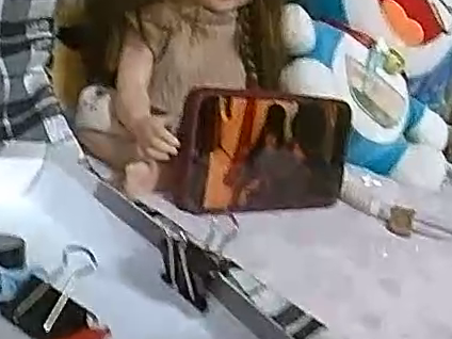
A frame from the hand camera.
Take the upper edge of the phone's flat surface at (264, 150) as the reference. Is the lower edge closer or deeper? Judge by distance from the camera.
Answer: Deeper
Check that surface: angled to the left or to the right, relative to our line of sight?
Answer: Right
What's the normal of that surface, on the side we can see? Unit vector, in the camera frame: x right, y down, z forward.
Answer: [0.68, 0.21, -0.70]
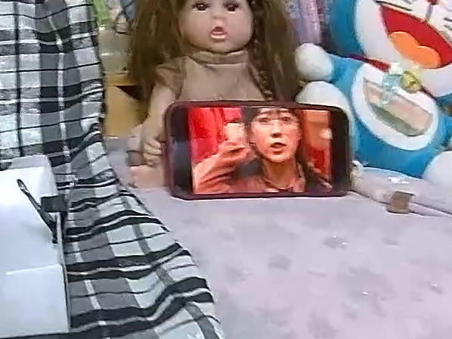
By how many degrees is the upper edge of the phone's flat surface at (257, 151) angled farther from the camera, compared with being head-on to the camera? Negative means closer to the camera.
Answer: -2
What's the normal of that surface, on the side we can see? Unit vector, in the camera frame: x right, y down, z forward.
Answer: [0.30, 0.06, -0.95]
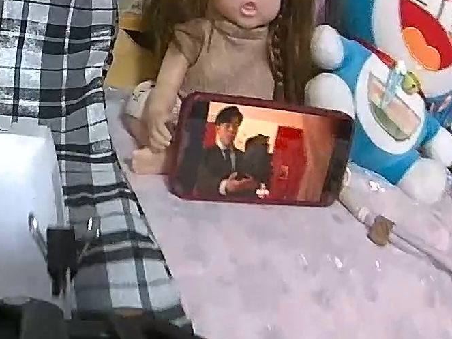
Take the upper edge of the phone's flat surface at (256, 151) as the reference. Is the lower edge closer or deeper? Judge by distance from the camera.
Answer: Deeper
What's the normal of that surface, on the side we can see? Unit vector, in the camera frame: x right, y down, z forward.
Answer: [0.38, 0.34, -0.86]
